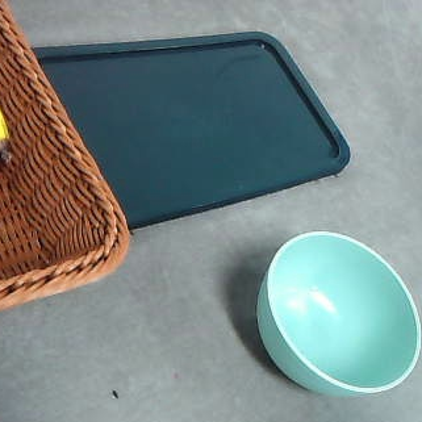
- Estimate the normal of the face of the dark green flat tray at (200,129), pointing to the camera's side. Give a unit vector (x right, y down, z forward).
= x=0.38, y=-0.57, z=-0.73
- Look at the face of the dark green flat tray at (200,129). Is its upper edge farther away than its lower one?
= yes
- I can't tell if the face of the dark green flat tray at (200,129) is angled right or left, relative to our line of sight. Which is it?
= right
